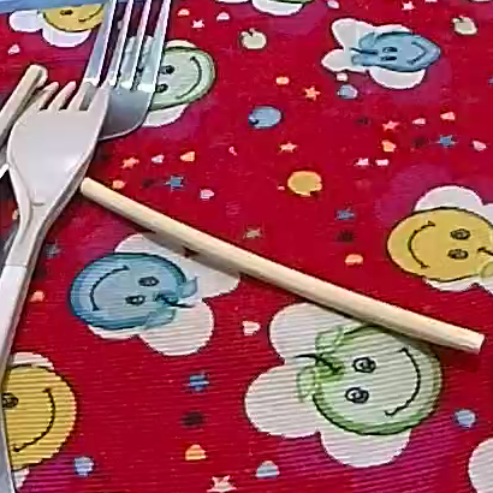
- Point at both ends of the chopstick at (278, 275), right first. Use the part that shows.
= (481, 349) and (80, 186)
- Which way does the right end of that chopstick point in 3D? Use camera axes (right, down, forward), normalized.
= [0.84, 0.36, -0.42]
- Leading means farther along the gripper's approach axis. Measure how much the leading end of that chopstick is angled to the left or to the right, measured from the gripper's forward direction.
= 53 degrees to the left
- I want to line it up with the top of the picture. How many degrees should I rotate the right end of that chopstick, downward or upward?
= turn it 22 degrees upward
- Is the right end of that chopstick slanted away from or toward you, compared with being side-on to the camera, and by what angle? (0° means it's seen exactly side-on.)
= 24 degrees toward me
